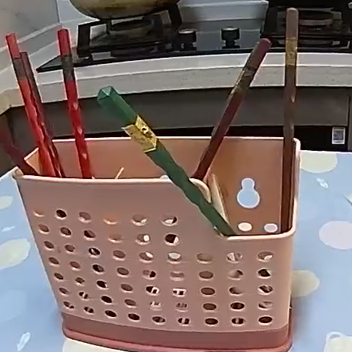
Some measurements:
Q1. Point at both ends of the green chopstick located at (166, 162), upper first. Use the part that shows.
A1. (101, 88) and (231, 237)

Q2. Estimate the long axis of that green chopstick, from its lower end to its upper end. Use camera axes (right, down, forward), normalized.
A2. (-0.47, -0.53, -0.71)

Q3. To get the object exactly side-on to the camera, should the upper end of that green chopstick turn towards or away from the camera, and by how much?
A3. Turn it 46° away from the camera

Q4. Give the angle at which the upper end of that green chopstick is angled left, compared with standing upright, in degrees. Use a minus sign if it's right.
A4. 25

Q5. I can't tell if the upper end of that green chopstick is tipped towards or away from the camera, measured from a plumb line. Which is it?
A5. Towards

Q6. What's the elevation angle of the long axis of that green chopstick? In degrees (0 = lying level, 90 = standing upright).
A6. 57°

